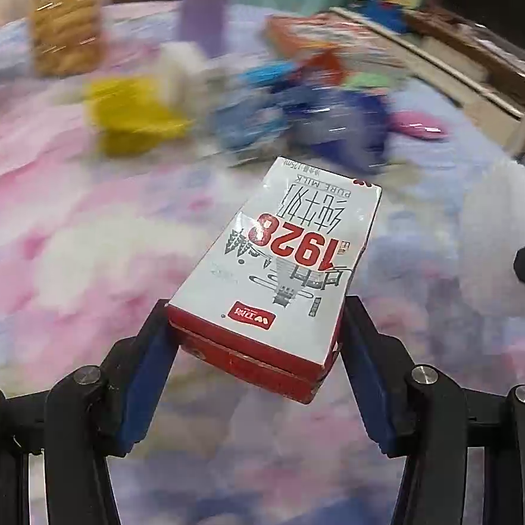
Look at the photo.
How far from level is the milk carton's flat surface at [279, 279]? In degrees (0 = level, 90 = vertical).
6 degrees

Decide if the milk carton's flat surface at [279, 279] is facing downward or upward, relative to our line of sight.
upward

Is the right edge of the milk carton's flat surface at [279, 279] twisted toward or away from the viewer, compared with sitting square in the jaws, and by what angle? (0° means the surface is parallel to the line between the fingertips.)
away from the viewer by 1 degree

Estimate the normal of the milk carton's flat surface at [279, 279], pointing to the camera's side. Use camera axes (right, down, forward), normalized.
[0.04, -0.63, -0.78]

